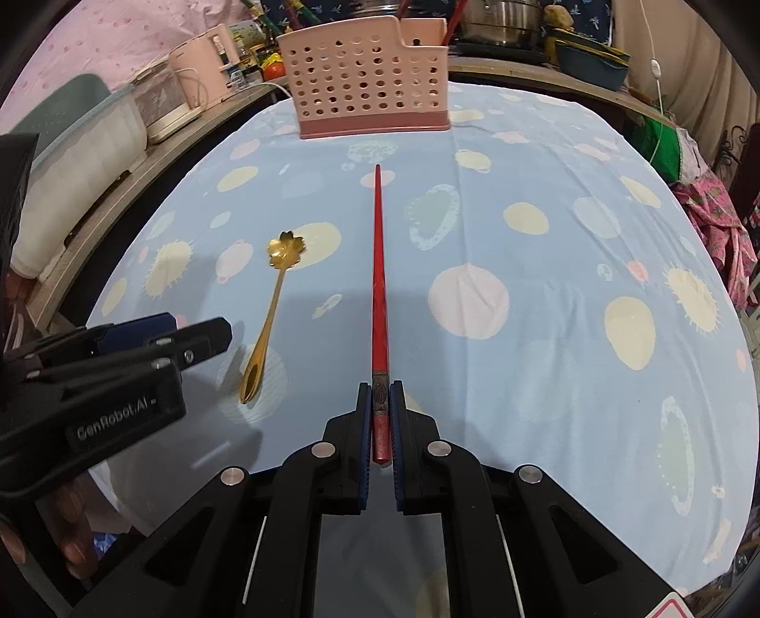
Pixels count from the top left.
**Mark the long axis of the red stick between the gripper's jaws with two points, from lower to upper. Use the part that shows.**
(382, 464) and (377, 165)

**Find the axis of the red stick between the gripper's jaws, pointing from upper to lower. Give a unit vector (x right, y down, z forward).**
(0.01, 0.77, -0.64)

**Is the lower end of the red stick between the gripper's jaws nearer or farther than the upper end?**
nearer

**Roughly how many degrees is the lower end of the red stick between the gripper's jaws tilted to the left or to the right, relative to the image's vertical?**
to the right by 1°

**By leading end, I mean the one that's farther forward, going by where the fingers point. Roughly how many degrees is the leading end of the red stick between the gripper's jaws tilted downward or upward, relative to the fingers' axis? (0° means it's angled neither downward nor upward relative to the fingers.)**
upward by 38°

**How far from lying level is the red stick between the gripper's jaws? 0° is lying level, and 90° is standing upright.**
6°

